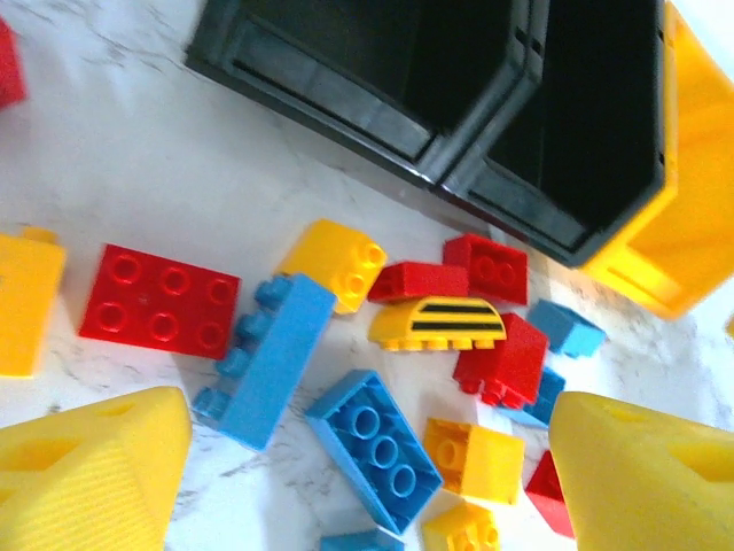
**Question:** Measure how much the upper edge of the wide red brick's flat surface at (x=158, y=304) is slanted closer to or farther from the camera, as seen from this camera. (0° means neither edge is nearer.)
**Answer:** 5° farther from the camera.

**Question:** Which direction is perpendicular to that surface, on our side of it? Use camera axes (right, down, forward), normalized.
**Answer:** x=0.54, y=-0.14, z=-0.83

